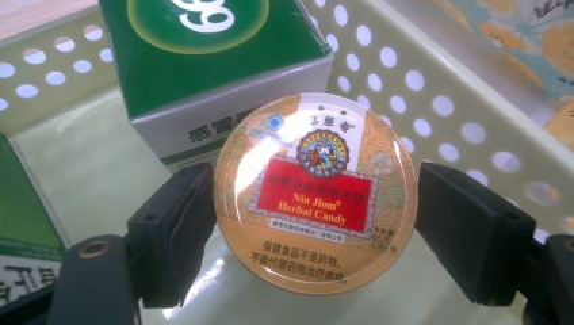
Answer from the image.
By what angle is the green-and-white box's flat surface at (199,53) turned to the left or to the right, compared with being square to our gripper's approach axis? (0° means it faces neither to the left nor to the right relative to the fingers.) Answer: Right by 6 degrees.
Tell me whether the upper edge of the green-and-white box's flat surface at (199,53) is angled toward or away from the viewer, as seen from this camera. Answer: Away.
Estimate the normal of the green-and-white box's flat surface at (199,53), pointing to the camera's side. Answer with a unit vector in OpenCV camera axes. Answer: x=0.08, y=-0.36, z=-0.93
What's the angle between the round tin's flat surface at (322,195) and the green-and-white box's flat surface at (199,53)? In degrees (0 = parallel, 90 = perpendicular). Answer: 9 degrees.
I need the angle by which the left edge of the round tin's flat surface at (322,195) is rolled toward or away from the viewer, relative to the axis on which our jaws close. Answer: 0 degrees.
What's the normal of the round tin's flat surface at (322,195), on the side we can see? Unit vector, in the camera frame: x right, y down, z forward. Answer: x=-0.01, y=-0.25, z=-0.97
